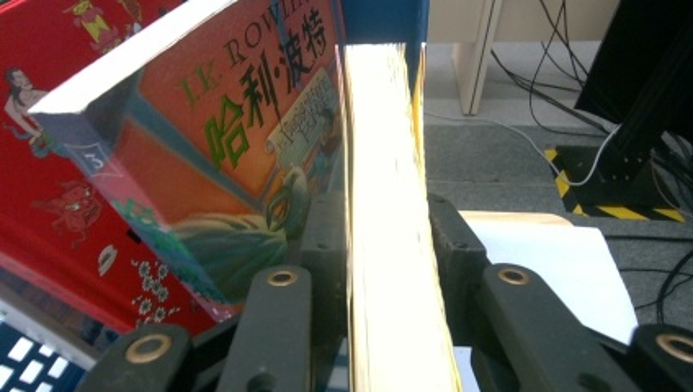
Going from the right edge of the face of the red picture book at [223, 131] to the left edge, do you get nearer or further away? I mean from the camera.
Nearer.
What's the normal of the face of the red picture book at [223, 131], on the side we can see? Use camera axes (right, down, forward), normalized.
x=0.95, y=0.10, z=-0.31
